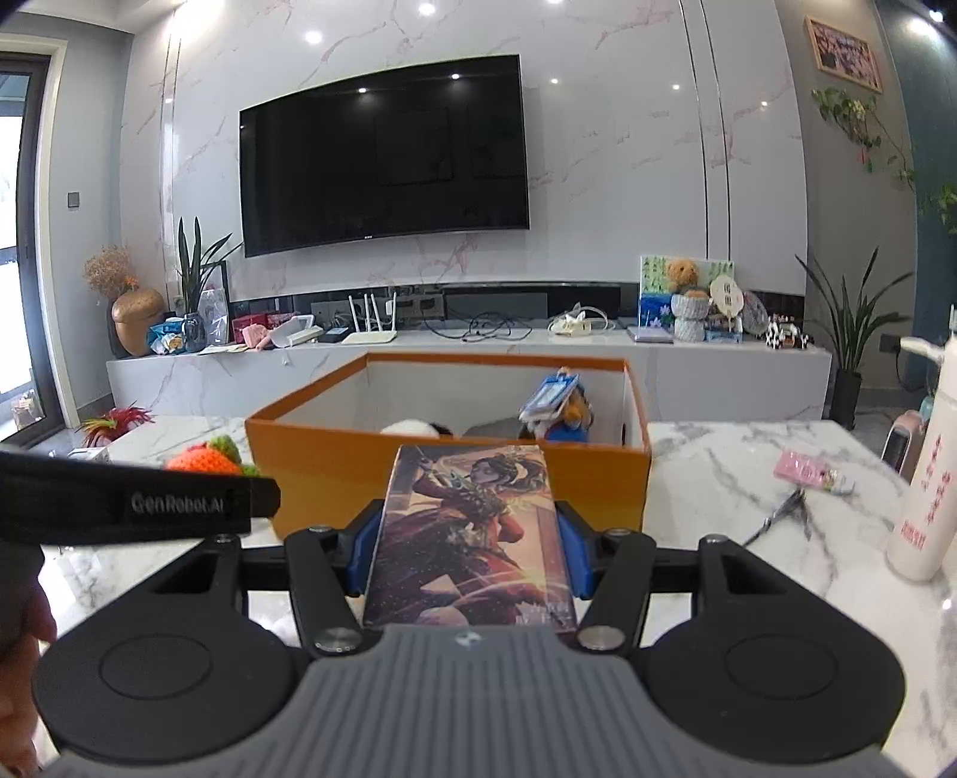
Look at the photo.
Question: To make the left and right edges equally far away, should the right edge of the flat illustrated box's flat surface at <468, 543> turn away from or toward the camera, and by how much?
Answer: Turn it 1° away from the camera.

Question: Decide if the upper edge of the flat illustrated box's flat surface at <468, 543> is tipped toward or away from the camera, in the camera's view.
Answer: Away from the camera.

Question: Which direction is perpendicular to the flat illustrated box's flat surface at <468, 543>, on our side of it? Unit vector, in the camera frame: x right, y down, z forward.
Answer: (-0.01, -0.90, -0.45)

